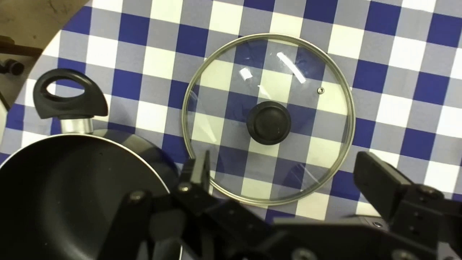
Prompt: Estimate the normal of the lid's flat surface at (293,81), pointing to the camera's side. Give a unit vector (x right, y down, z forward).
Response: x=-0.06, y=0.08, z=-1.00

